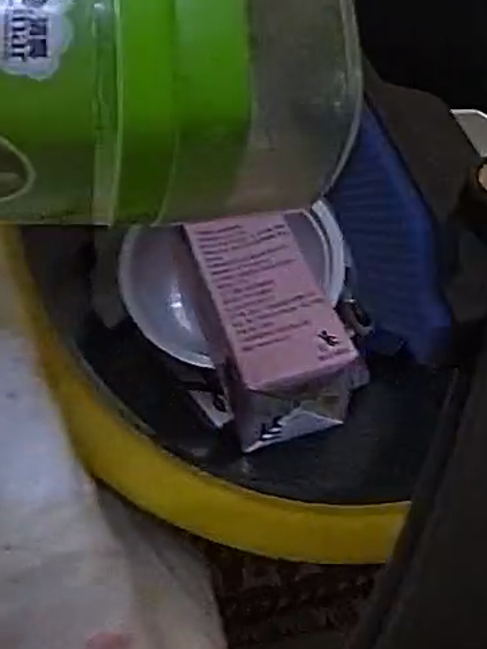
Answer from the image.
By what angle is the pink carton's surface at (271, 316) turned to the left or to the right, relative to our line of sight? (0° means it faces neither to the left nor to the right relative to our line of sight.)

4° to the right

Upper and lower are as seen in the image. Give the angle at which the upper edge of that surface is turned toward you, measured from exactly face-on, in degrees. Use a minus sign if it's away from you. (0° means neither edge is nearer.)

-26

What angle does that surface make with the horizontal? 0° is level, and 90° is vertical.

21°

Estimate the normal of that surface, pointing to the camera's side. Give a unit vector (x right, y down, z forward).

x=0.04, y=-0.43, z=-0.90

